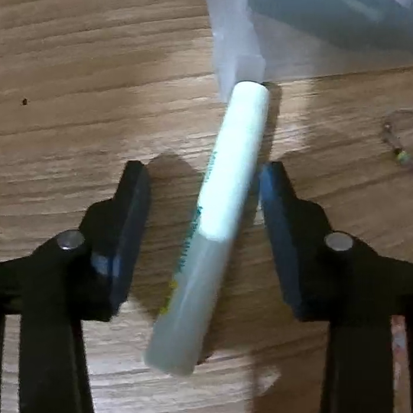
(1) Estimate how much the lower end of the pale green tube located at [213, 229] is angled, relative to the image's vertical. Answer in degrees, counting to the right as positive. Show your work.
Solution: Ends: lower [166, 373]; upper [254, 82]
Result: -17
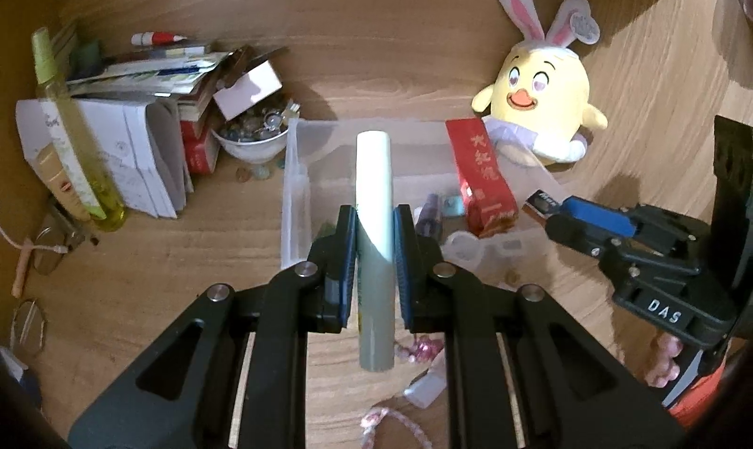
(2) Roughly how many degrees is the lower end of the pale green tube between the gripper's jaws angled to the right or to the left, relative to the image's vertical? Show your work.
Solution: Ends: lower [376, 371]; upper [376, 131]
Result: 0°
